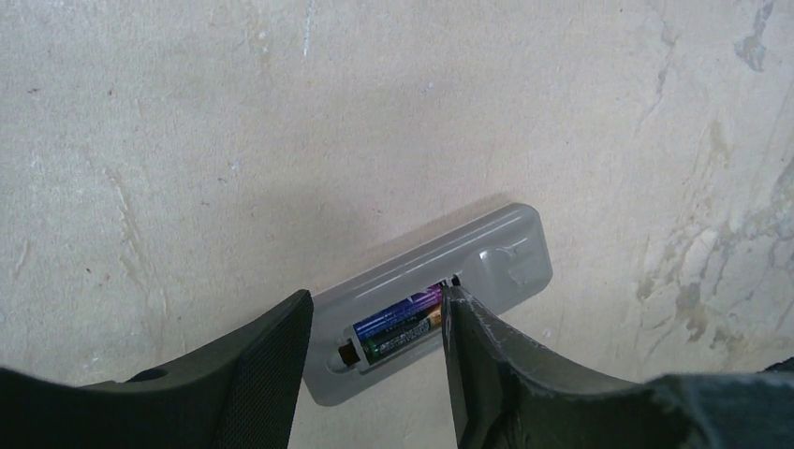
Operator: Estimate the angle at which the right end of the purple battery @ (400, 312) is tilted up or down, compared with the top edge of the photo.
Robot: 26 deg up
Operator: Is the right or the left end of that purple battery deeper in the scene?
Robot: The right end
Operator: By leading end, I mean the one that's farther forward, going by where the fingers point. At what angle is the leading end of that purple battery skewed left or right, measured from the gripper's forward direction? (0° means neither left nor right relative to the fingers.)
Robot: 62 deg right
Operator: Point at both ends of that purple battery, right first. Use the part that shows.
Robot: (443, 290) and (355, 333)
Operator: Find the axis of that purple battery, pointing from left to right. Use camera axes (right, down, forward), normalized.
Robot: x=0.89, y=-0.37, z=0.28
